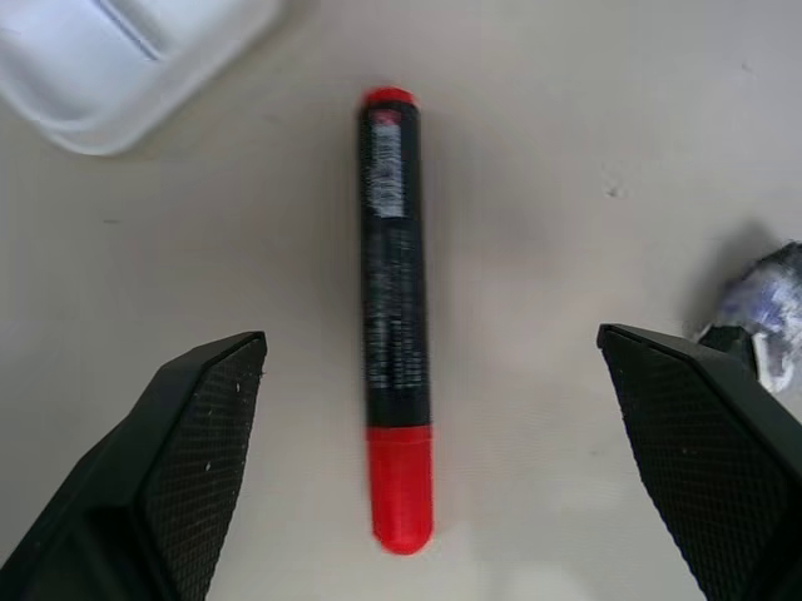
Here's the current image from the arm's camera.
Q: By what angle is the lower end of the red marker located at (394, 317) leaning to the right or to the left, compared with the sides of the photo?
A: 2 deg right.
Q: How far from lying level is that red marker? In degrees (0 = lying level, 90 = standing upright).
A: 2 deg.
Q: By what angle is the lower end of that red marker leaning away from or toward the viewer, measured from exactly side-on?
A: 0 deg.
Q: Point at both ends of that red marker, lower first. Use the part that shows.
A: (403, 555) and (386, 87)
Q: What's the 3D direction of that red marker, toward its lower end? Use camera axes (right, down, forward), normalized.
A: x=0.04, y=1.00, z=-0.03
